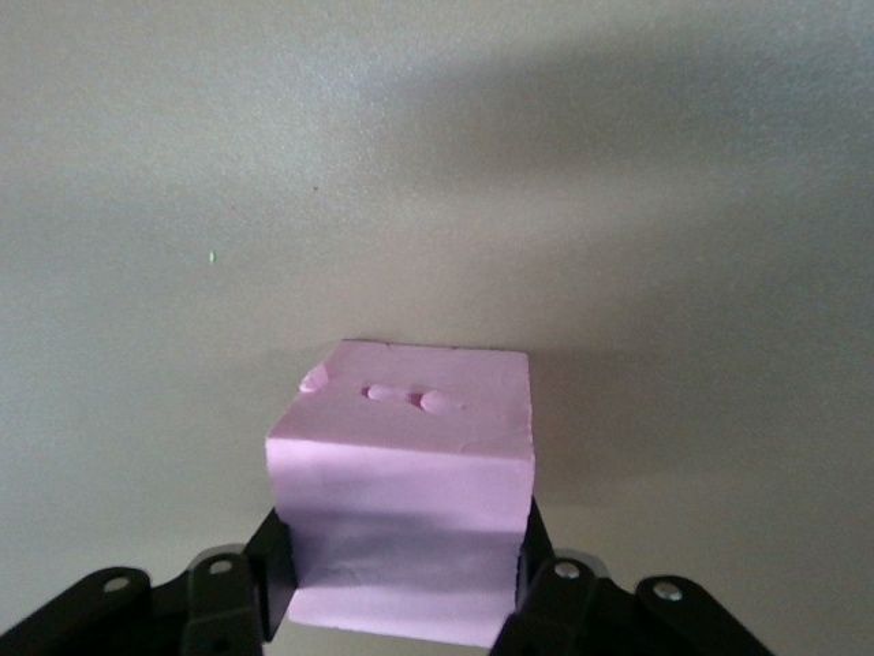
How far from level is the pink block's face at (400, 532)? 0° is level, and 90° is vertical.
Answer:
1°.
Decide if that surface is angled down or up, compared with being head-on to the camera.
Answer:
Down.
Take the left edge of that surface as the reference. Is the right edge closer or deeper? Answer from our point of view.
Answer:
Closer.
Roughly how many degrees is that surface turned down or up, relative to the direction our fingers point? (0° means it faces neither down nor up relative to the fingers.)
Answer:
17° down.
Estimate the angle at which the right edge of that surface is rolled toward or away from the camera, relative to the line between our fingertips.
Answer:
7° toward the camera.
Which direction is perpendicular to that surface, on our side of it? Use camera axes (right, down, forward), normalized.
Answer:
[-0.13, 0.36, -0.92]
